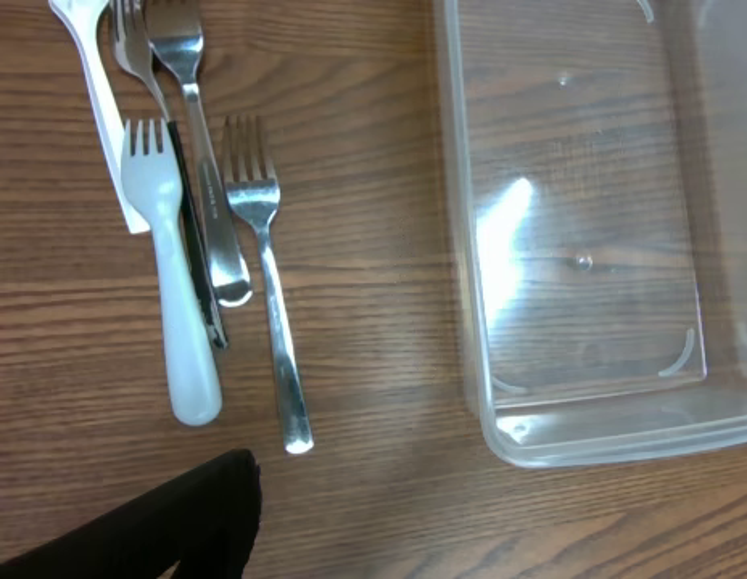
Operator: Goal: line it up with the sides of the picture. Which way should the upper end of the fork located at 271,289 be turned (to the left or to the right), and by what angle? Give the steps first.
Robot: Ends: upper 240,118; lower 301,453
Result: Turn it 10° right
